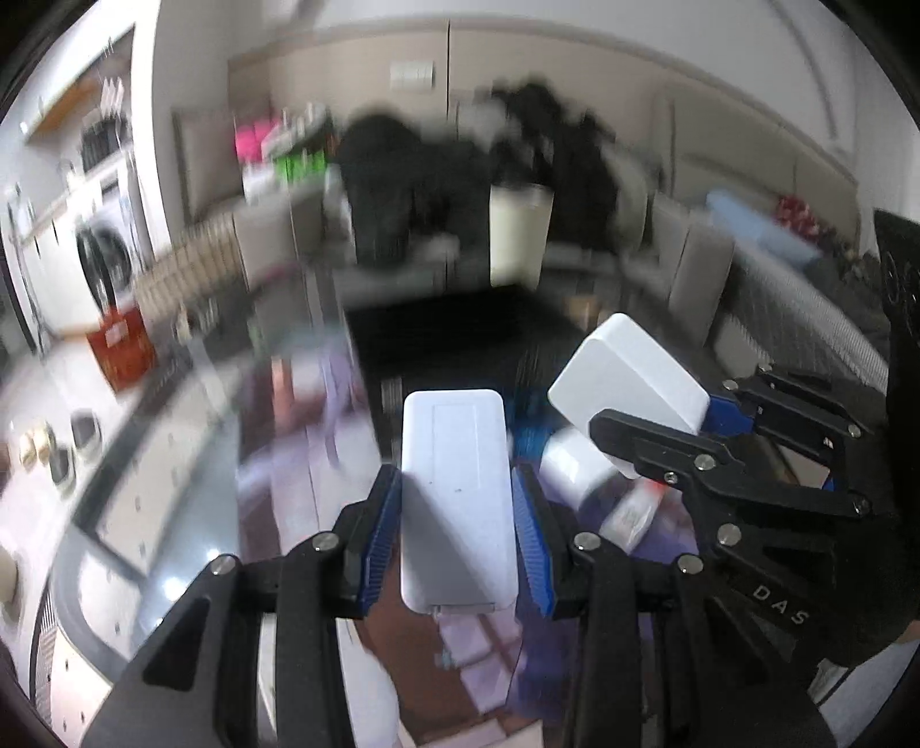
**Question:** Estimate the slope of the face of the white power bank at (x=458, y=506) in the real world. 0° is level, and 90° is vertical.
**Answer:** 20 deg.

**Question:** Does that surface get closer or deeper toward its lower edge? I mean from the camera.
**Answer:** Closer.

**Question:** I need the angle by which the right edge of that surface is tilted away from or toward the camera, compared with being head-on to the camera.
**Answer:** Away by 1 deg.

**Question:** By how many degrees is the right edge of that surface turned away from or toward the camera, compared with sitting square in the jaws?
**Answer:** 0 deg.

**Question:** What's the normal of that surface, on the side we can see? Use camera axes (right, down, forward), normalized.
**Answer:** x=0.02, y=-0.54, z=-0.84

